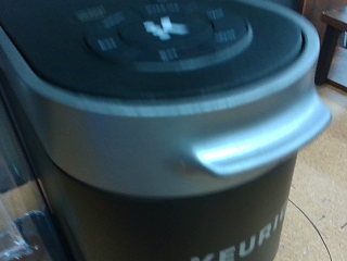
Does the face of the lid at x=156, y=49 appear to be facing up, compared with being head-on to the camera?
Yes.
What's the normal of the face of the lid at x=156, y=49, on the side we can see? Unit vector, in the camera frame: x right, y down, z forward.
x=-0.06, y=-0.79, z=-0.61
